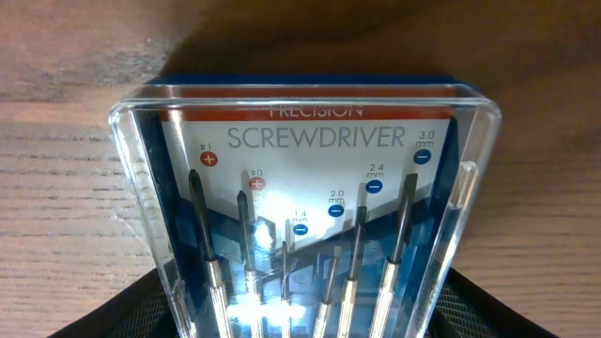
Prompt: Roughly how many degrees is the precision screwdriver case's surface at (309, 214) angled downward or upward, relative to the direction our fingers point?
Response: Downward by 2 degrees

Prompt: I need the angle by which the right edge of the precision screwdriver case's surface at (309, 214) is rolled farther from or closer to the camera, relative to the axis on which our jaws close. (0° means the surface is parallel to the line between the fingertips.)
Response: Farther from the camera by 3 degrees

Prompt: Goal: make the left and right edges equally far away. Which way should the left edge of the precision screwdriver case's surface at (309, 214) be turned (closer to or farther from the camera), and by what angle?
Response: Turn it farther from the camera by 5 degrees

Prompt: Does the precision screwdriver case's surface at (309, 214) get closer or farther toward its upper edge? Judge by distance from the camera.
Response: Closer

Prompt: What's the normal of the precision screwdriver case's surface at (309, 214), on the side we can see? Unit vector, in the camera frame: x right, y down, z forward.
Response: x=0.05, y=0.45, z=-0.89

